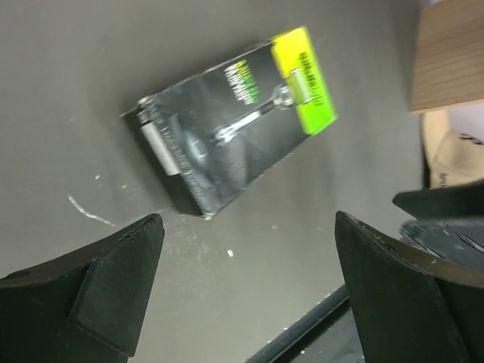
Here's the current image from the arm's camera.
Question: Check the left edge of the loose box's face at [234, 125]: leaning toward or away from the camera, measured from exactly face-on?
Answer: Toward

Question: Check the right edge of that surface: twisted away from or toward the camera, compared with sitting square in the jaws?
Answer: Away

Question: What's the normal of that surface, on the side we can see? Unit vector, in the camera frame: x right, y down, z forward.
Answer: [0.58, 0.00, -0.82]

